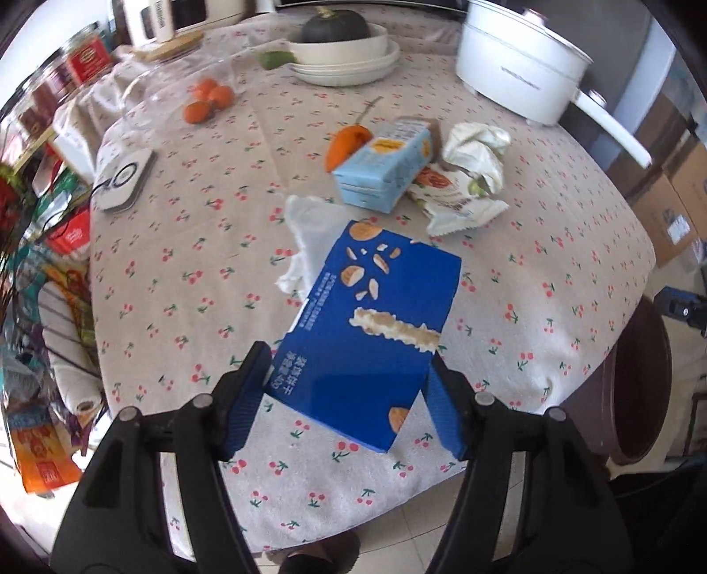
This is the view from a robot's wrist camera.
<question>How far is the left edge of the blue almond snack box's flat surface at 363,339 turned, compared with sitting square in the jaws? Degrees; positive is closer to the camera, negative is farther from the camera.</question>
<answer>-4</answer>
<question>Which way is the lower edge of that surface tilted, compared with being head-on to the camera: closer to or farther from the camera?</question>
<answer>Closer to the camera.</answer>
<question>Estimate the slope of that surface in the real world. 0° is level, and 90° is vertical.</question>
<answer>4 deg.</answer>
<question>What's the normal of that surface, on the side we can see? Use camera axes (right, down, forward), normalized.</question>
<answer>(-0.02, -0.35, -0.93)</answer>
